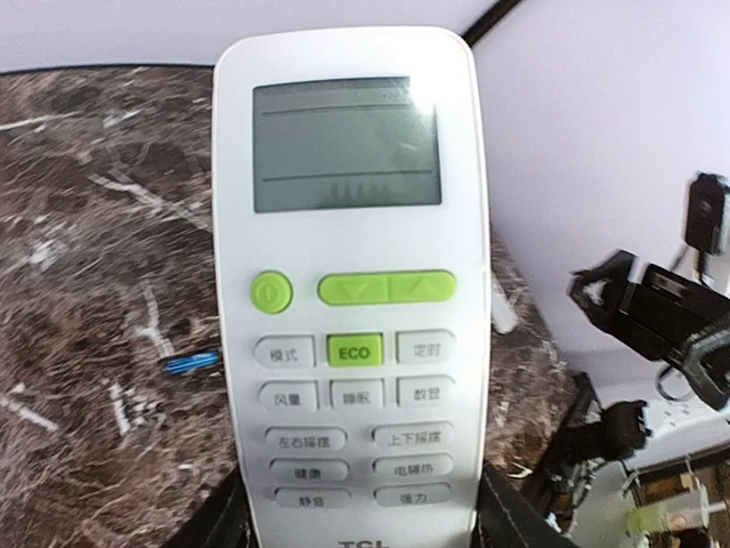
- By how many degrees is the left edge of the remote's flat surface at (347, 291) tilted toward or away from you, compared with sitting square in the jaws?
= Toward by 2°
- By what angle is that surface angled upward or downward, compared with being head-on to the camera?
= Down by 8°
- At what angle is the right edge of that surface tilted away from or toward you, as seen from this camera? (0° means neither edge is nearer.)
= 0°
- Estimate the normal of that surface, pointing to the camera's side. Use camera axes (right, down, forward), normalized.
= [0.05, 0.09, -0.99]
